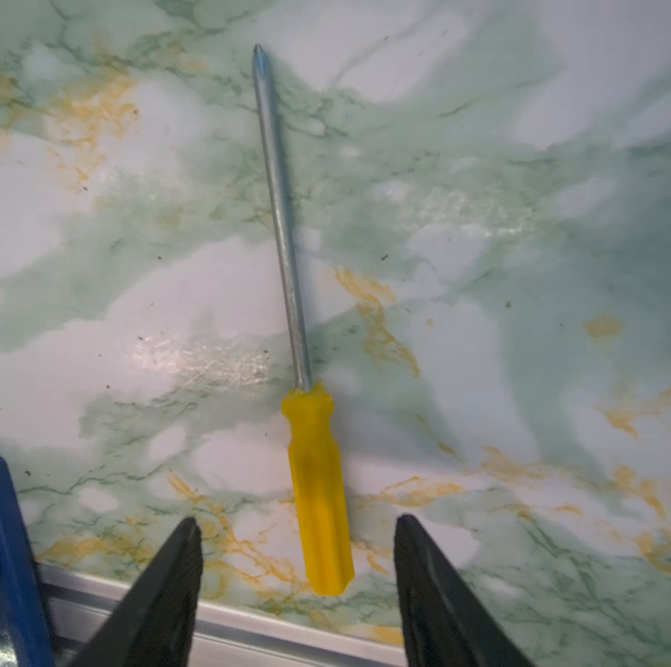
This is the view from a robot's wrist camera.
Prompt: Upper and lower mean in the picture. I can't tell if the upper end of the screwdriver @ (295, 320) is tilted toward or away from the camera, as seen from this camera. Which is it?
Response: Toward the camera

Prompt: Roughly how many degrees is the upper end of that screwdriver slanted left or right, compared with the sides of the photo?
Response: 8 degrees left

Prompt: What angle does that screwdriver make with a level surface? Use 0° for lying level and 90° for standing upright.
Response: 6 degrees

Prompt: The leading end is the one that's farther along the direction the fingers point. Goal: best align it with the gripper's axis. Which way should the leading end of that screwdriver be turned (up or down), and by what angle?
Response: Turn it 70 degrees down

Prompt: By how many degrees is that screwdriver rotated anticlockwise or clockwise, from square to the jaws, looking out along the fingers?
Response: 9 degrees anticlockwise

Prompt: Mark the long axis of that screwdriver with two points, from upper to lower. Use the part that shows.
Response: (258, 44) and (334, 595)

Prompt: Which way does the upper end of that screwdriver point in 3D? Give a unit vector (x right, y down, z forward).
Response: (-0.13, -0.98, -0.16)

